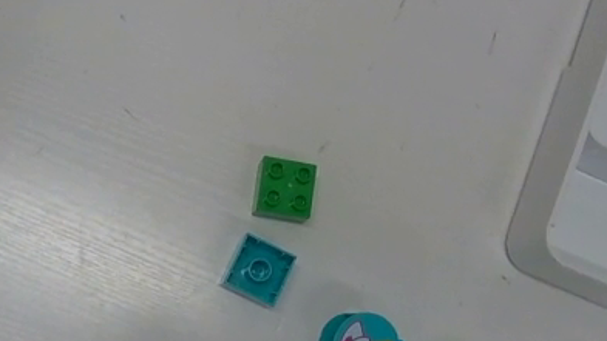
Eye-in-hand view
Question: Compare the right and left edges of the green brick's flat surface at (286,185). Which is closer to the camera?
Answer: left

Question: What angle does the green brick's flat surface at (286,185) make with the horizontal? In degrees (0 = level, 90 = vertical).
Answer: 4 deg

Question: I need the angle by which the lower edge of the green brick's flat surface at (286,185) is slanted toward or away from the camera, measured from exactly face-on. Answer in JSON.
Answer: {"direction": "toward", "degrees": 9}

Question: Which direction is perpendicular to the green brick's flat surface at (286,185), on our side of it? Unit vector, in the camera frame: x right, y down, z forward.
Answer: x=0.19, y=-0.18, z=-0.96

